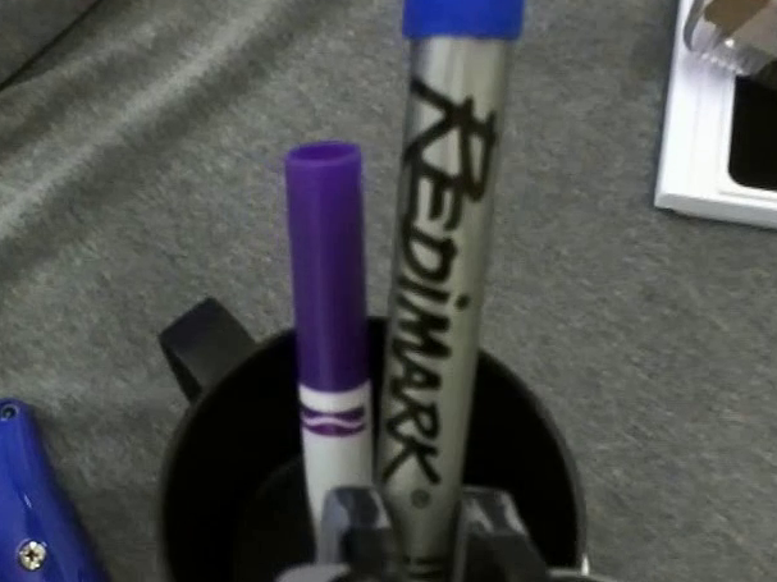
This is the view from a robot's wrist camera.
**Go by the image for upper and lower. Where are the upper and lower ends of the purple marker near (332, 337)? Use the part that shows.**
(322, 142) and (341, 522)

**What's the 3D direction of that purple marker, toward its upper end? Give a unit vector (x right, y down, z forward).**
[-0.02, -0.91, -0.40]

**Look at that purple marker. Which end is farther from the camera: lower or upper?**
the lower end

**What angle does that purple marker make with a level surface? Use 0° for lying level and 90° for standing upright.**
49 degrees

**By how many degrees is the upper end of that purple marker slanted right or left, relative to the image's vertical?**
3 degrees left

